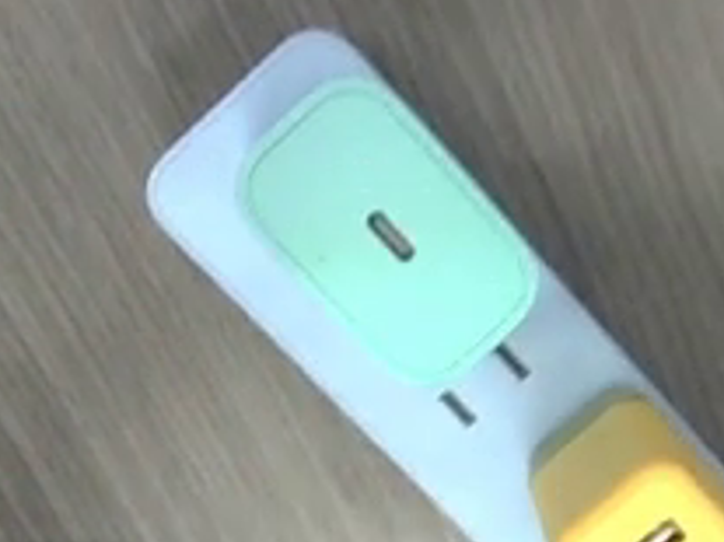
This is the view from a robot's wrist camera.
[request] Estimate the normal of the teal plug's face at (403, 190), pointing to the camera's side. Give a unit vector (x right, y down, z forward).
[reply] [0.03, 0.14, -0.99]
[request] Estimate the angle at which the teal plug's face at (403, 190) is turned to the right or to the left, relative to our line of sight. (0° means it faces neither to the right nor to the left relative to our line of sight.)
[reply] To the right by 3°.
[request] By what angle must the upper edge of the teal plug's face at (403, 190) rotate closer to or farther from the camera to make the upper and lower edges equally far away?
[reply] Turn it farther from the camera by 5°.
